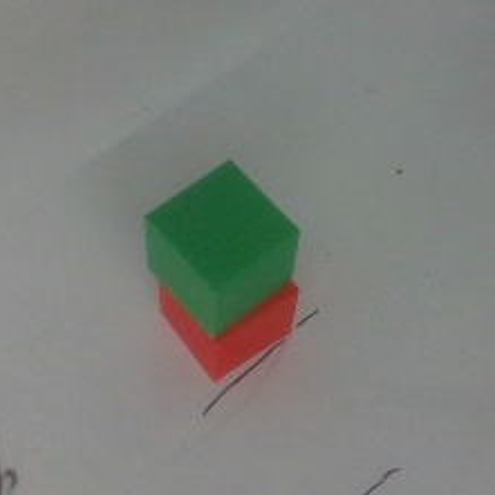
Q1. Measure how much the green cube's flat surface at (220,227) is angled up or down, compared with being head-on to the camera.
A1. 21 degrees up

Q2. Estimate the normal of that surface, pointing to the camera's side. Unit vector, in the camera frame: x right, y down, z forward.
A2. [0.06, -0.35, -0.94]

